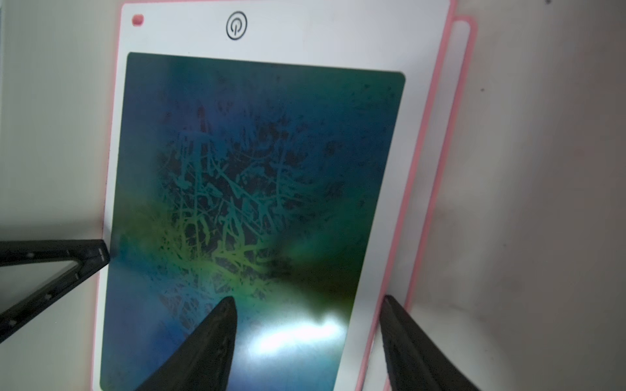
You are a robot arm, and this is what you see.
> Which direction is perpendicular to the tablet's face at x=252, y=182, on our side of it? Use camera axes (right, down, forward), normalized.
x=-0.33, y=0.06, z=-0.94
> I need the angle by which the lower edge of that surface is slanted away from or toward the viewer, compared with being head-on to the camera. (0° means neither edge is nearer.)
1 degree away from the viewer
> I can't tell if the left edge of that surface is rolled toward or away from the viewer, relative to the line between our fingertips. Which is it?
away from the viewer
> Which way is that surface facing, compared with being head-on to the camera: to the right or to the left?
to the left
